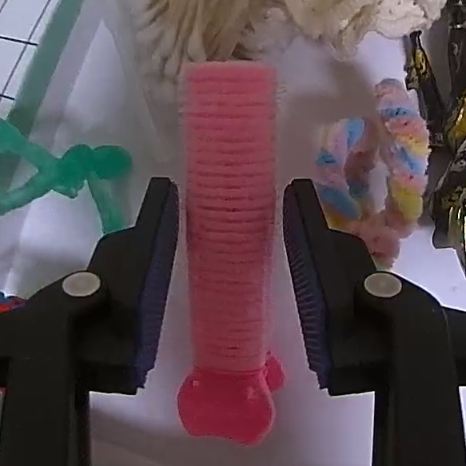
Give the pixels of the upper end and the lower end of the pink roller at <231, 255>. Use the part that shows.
<229, 61> and <232, 445>

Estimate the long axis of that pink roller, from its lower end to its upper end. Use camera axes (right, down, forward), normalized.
x=-0.01, y=-0.95, z=-0.30

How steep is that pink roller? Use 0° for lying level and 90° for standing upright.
26 degrees.

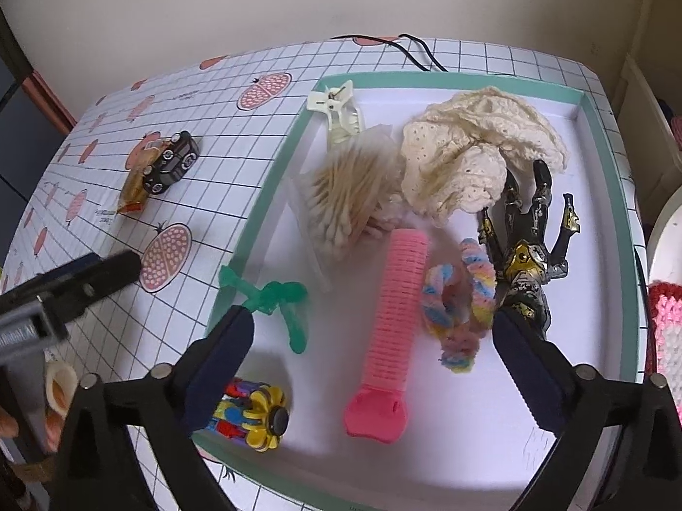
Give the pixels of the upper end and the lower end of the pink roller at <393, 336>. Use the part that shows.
<412, 229> and <372, 440>

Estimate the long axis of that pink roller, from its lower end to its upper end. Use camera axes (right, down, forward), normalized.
x=0.24, y=-0.90, z=0.37

